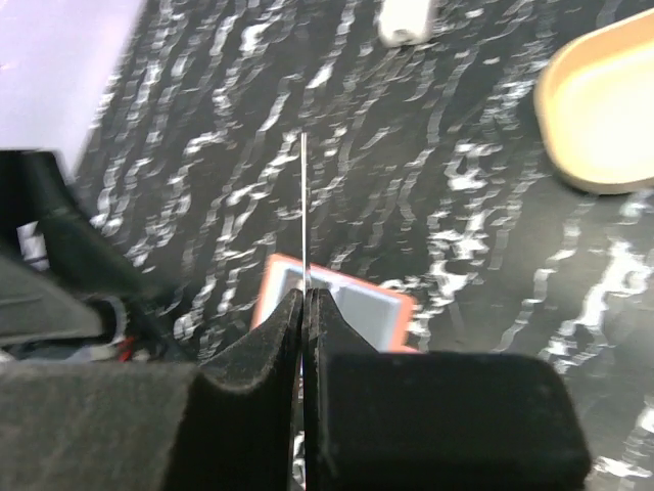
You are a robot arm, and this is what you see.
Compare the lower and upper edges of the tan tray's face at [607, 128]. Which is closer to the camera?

Lower

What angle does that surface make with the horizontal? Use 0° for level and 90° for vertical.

1°

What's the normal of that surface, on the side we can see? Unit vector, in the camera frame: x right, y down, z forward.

[-0.50, -0.10, -0.86]

